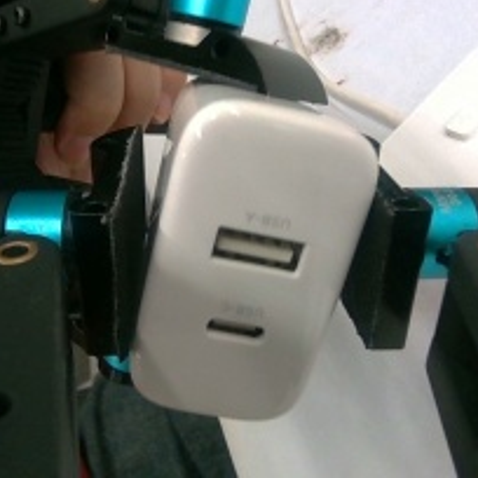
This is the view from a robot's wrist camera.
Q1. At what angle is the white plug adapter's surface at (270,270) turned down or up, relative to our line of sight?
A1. 23 degrees down

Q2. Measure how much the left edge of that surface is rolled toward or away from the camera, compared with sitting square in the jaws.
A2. 1 degree away

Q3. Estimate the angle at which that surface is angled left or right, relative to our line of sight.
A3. 8 degrees right

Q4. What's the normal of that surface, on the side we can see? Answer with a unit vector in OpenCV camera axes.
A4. [0.08, 0.33, -0.94]

